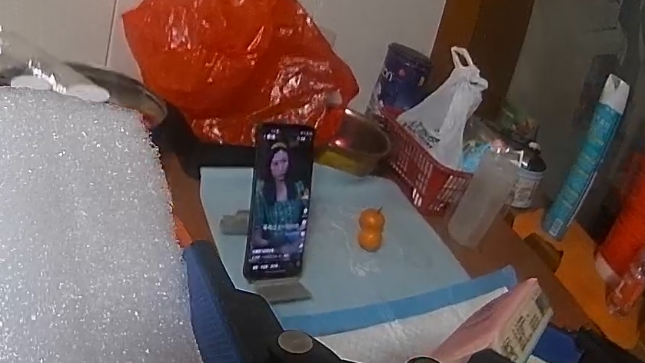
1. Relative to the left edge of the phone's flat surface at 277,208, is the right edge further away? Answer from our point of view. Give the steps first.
Normal (right, down, forward): [0.61, 0.12, -0.78]
Result: Yes
